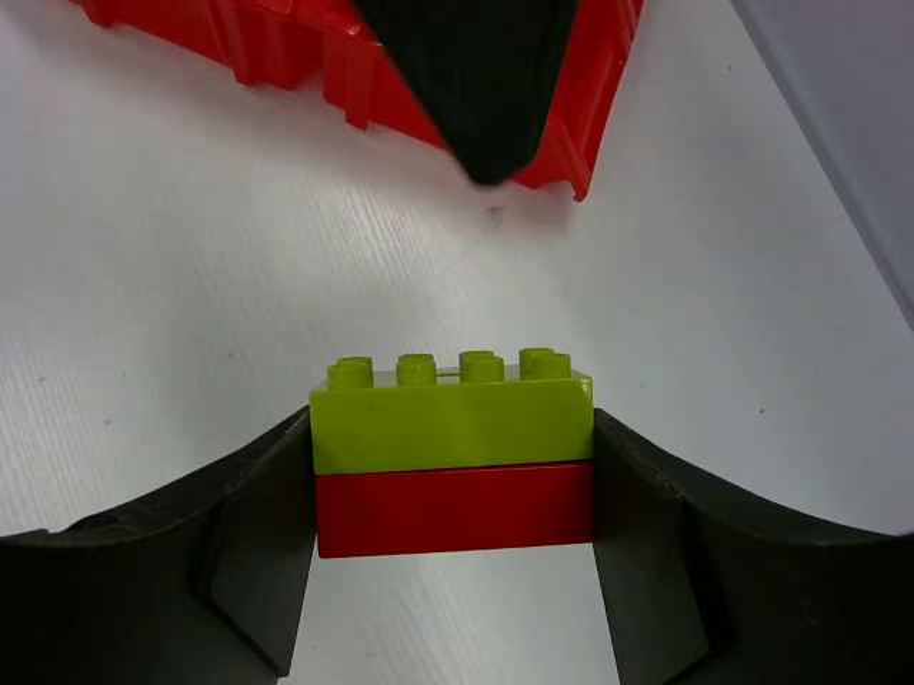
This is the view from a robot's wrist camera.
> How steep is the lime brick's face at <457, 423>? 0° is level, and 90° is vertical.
17 degrees
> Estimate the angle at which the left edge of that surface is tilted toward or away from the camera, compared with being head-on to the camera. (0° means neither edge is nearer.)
toward by 3 degrees
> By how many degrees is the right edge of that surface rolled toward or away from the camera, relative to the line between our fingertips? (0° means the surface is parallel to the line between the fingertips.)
away by 4 degrees
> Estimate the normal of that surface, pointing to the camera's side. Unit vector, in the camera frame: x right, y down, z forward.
(0.06, 0.05, -1.00)
